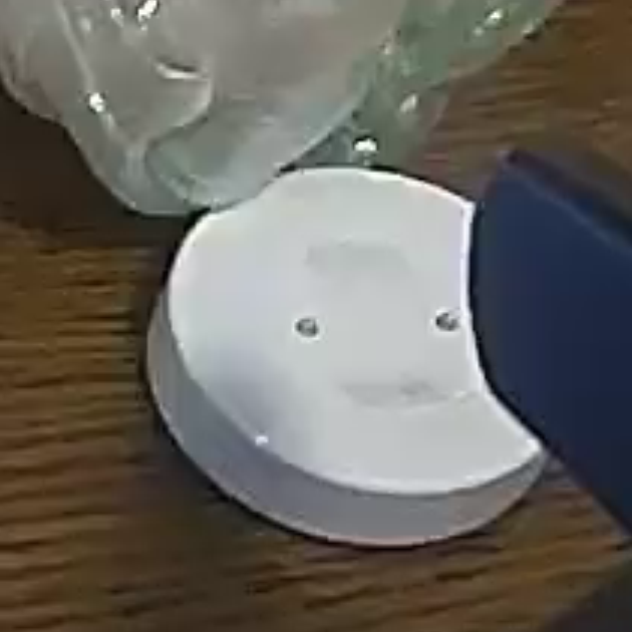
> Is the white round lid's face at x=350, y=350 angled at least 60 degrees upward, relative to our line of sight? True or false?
False
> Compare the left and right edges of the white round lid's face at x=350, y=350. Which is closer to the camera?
Left
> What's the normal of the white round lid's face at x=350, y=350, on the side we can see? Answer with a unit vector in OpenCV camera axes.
(0.26, -0.63, -0.73)
